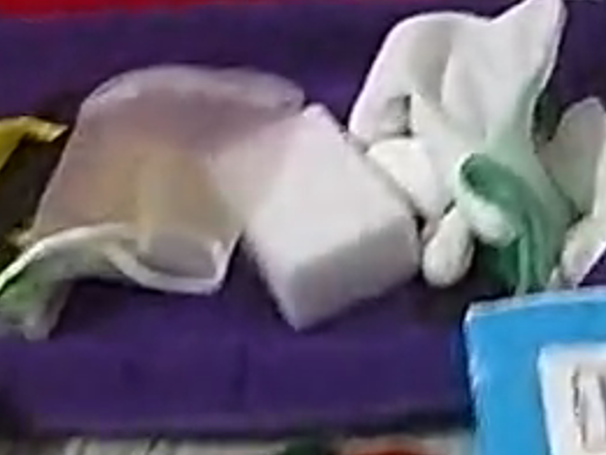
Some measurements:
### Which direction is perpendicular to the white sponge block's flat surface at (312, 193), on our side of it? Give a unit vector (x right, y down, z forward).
x=-0.20, y=-0.70, z=-0.69

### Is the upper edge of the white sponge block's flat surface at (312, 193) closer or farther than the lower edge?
Farther

